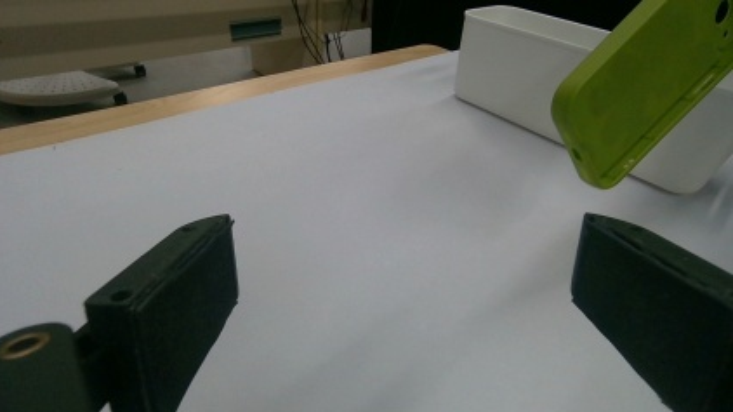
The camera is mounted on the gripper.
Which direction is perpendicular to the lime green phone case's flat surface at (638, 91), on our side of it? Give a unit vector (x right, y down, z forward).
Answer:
(0.40, 0.39, -0.83)
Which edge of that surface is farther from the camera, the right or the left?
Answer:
right
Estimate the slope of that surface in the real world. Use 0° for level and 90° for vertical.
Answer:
75°
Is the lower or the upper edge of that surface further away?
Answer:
lower
